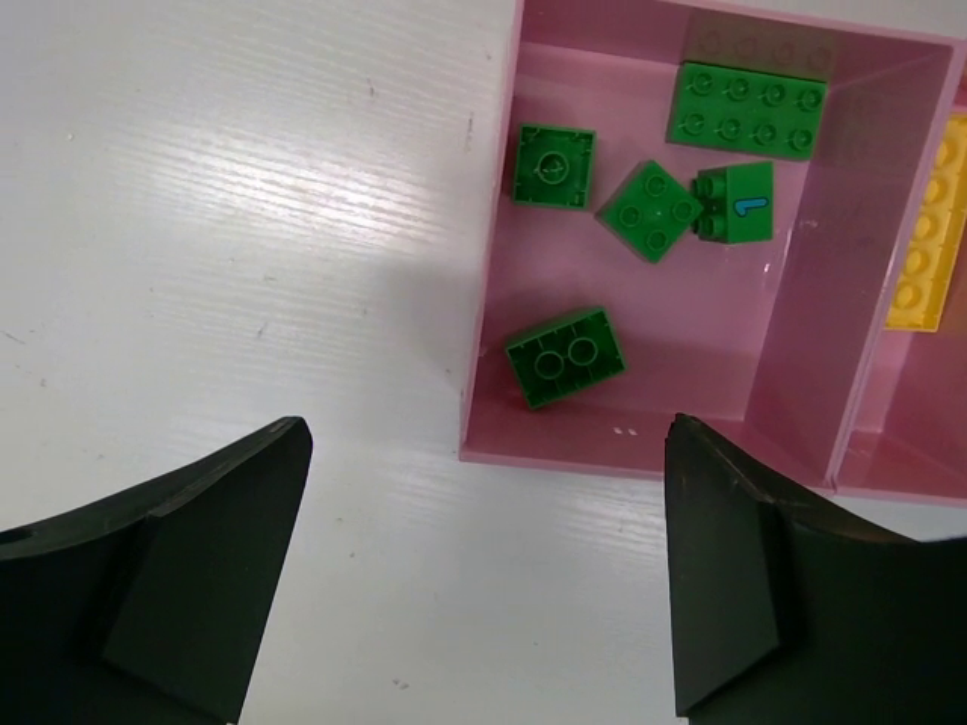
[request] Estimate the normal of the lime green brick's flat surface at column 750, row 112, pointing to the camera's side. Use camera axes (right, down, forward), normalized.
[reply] (0.01, 0.29, -0.96)
